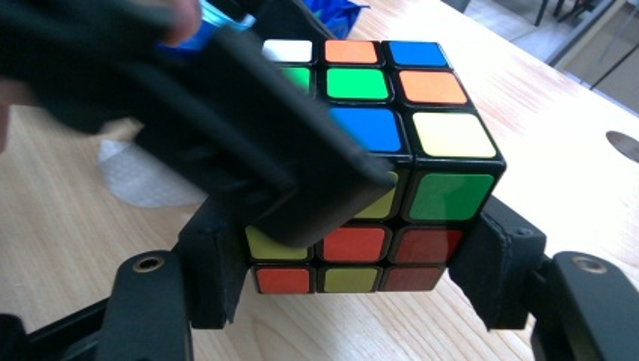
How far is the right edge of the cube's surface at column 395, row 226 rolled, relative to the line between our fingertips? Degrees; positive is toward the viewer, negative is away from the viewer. -2
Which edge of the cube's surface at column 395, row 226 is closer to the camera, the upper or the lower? upper
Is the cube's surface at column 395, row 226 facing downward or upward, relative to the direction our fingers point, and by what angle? 26° down
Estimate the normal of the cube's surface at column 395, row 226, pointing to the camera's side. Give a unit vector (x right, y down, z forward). [0.04, 0.69, -0.72]
